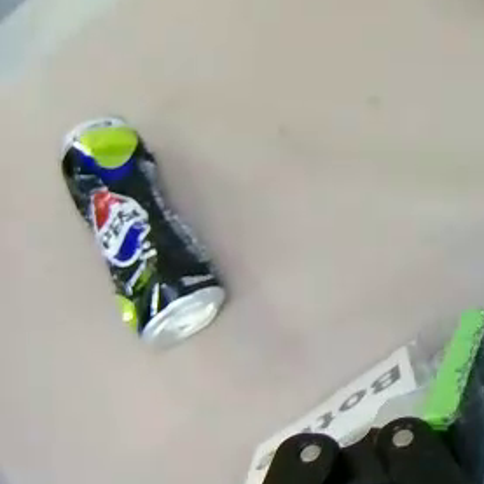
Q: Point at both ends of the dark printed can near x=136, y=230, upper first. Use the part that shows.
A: x=89, y=120 and x=191, y=335
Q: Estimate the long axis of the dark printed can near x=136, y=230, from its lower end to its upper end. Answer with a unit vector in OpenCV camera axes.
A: x=-0.48, y=-0.81, z=0.33
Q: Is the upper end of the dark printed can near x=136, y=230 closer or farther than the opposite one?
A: farther
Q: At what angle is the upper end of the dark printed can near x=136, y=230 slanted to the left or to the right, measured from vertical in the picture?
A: 25 degrees left
